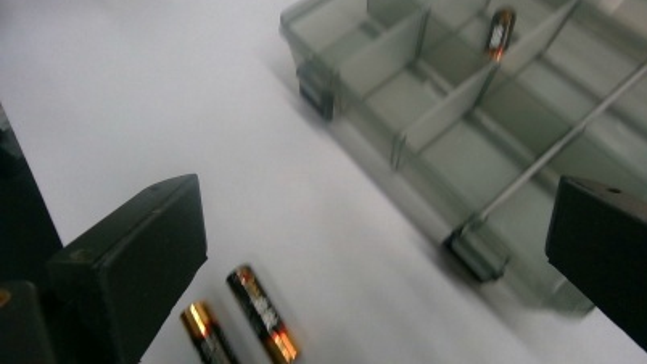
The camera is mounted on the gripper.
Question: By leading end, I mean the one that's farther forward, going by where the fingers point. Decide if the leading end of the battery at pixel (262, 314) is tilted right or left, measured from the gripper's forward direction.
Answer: left

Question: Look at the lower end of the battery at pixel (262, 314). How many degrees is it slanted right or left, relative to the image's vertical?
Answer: 31° right

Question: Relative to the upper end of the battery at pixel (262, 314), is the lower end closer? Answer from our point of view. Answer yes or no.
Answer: yes

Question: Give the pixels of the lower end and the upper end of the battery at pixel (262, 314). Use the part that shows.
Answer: (290, 361) and (235, 269)

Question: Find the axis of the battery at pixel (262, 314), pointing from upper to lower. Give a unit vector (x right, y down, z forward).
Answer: (0.58, 0.71, -0.40)

